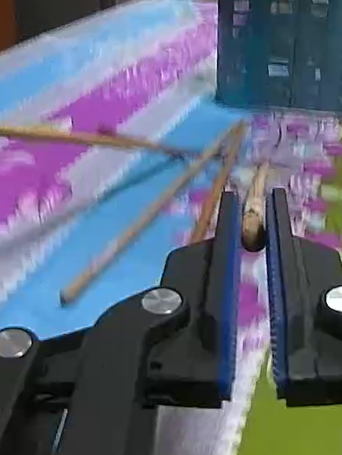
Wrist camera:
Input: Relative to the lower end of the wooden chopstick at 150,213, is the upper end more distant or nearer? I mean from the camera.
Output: more distant
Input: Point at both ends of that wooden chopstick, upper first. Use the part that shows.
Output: 240,121 and 61,303
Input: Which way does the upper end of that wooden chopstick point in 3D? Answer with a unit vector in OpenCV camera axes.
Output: [0.48, -0.54, 0.69]
